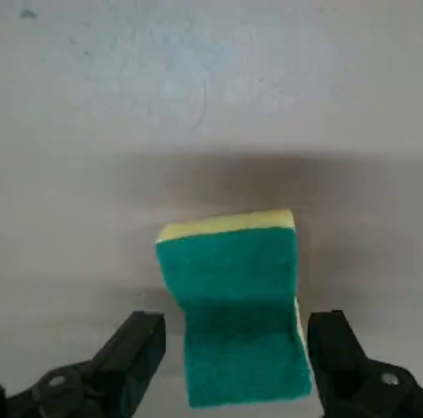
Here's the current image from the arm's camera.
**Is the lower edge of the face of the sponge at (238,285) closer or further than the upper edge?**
Further.

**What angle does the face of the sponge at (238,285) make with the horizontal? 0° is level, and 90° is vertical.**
6 degrees.

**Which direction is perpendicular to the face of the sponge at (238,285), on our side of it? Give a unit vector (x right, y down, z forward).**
(-0.14, 0.31, -0.94)

